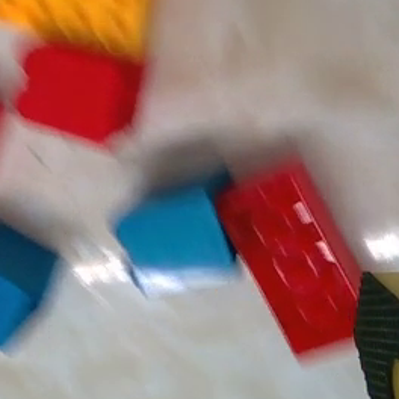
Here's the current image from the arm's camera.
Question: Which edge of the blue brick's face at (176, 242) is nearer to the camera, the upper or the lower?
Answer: The upper edge.

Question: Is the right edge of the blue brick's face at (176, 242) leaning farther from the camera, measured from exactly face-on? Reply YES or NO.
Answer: NO

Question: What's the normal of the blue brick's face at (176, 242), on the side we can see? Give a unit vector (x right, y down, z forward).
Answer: x=-0.26, y=0.34, z=-0.90

